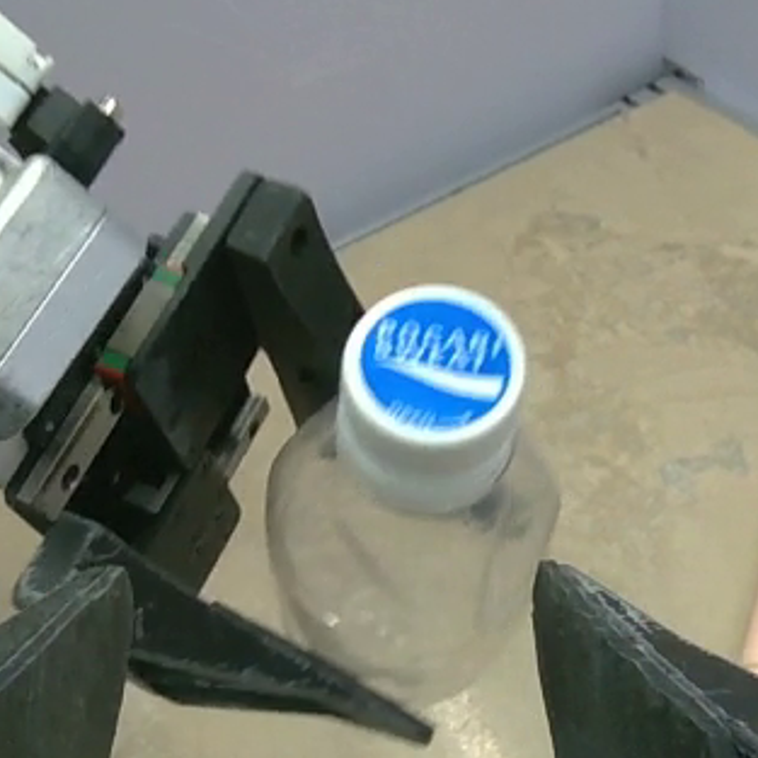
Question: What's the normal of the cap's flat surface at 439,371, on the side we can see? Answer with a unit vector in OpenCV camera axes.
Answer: x=-0.01, y=-0.43, z=-0.90

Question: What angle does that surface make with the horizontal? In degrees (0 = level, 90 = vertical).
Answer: 22 deg

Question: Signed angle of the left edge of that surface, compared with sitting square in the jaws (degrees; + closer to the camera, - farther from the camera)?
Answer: -3

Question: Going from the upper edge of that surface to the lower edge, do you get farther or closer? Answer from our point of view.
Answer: closer

